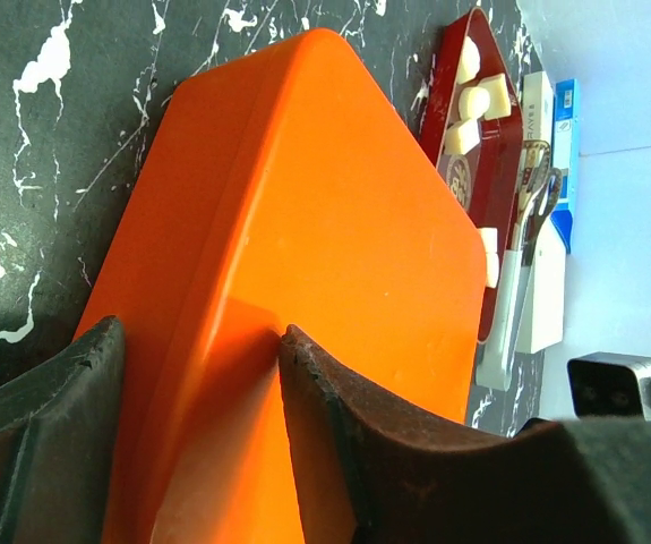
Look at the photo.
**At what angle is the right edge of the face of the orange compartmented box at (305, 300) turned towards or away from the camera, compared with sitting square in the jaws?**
away from the camera by 44 deg

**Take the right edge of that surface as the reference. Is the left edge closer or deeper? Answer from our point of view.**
closer

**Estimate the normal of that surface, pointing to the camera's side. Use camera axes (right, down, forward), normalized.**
[0.84, 0.06, -0.53]

